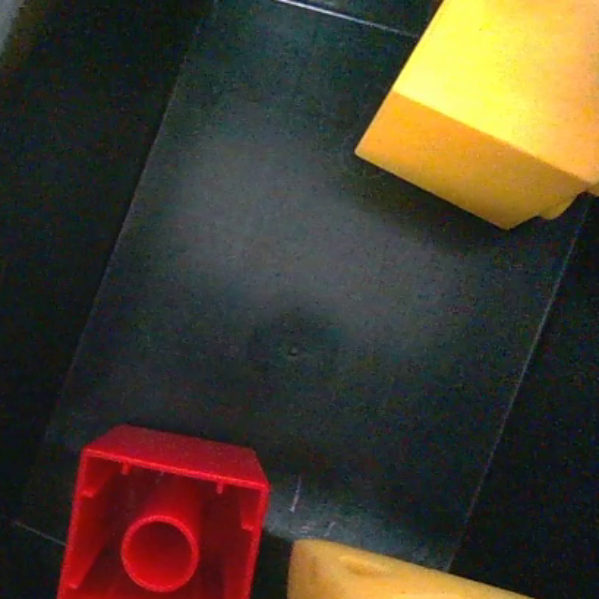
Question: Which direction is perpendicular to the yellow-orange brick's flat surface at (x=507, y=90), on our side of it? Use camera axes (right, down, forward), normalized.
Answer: [0.13, -0.11, -0.99]

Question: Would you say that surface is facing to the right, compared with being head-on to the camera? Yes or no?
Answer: Yes.

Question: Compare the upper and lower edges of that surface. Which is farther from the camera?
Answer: The upper edge.

